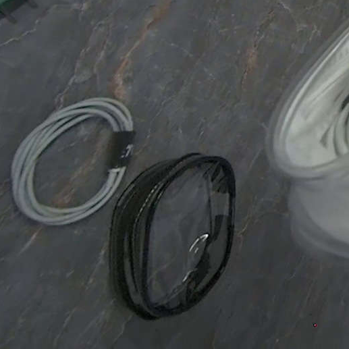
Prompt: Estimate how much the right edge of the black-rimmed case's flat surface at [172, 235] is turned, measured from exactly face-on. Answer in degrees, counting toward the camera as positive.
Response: -36

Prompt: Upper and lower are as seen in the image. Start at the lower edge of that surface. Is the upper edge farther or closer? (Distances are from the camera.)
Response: closer

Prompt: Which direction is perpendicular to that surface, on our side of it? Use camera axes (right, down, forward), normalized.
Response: (0.56, 0.18, -0.81)

